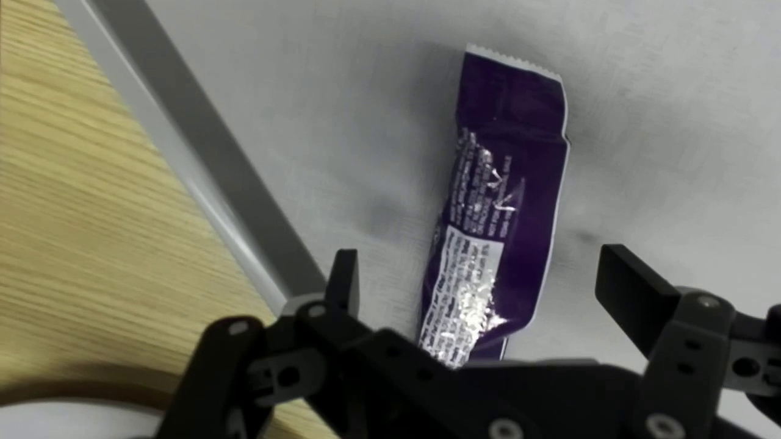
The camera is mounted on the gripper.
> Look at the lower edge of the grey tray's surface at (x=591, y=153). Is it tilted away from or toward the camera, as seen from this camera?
Away from the camera.
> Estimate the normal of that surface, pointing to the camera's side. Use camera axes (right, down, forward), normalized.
x=-0.08, y=0.34, z=-0.94
